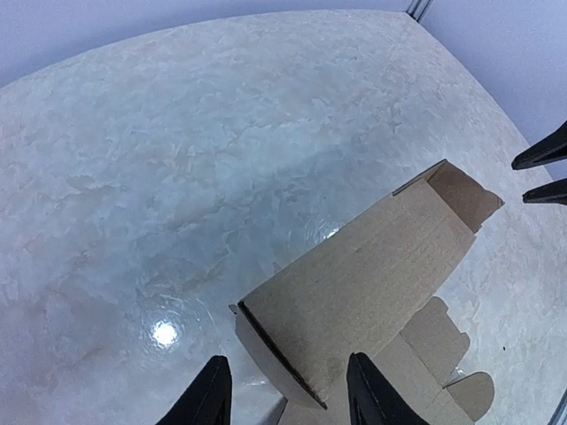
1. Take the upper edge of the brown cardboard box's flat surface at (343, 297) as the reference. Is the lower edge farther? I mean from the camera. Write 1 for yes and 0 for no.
0
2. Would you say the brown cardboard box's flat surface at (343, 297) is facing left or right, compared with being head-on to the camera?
Right.
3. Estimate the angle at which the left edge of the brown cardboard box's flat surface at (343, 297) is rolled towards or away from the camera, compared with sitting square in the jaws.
12 degrees towards.
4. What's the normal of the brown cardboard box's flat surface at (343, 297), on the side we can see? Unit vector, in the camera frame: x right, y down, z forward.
[0.18, -0.45, -0.88]
